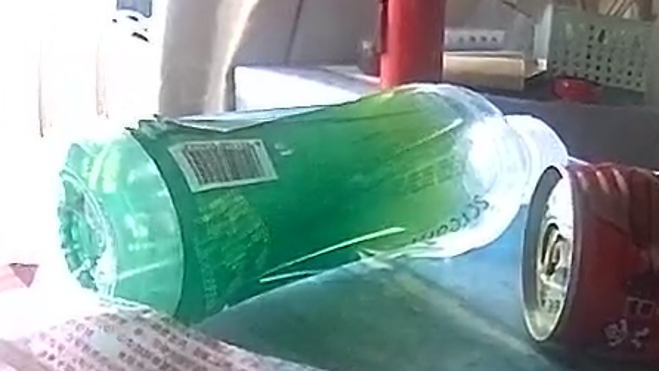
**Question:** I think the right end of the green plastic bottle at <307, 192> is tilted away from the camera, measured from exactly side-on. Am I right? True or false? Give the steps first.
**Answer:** Ends: right <558, 159>; left <61, 251>
Axis, left to right (right, down, forward): x=0.71, y=-0.14, z=0.69
Result: true

